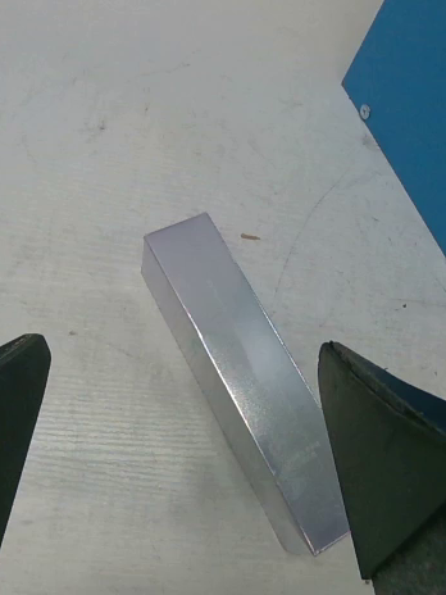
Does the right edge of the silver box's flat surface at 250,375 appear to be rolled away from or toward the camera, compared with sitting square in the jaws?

Away.

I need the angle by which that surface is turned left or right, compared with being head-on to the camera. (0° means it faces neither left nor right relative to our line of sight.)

14° right.

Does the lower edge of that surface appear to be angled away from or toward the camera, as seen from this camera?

Toward.

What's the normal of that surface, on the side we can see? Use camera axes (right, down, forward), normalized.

x=0.18, y=-0.40, z=-0.90

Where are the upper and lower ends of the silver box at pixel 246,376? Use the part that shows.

172,223 and 328,547

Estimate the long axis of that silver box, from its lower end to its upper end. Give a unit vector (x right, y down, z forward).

x=-0.43, y=-0.87, z=0.26

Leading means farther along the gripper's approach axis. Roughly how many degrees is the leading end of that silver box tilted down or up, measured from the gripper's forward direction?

21° up.

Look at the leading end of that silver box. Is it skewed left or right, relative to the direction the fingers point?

Left.

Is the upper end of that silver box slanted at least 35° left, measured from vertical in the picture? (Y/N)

N

